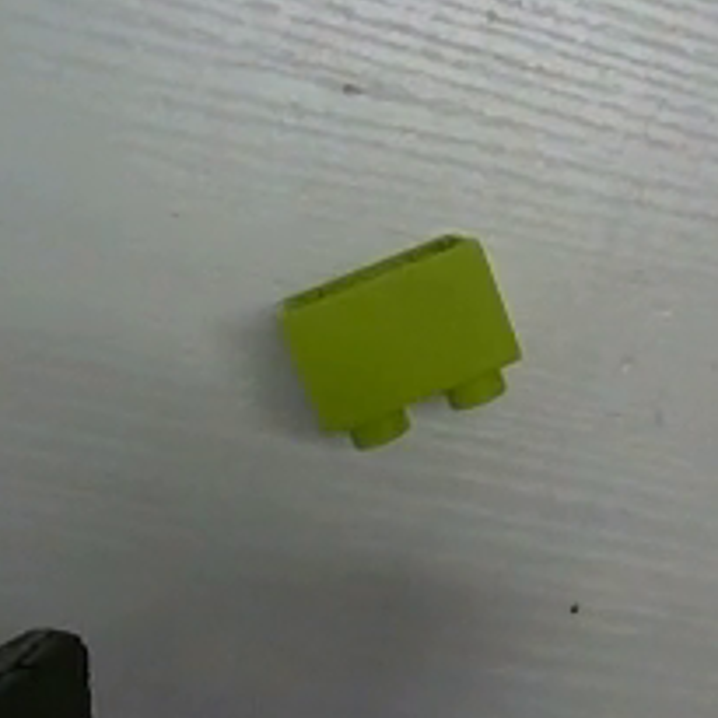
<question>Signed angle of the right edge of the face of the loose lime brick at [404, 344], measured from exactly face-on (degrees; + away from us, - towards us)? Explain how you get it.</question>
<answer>Normal (right, down, forward): [0.03, 0.08, -1.00]
Result: 4</answer>
